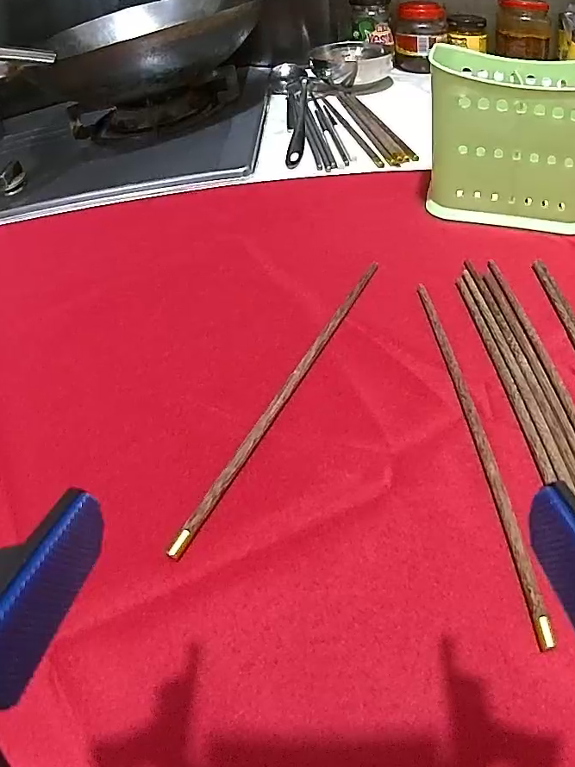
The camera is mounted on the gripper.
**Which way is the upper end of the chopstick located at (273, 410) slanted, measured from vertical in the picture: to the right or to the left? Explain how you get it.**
Ends: upper (376, 262); lower (170, 557)
Result: to the right

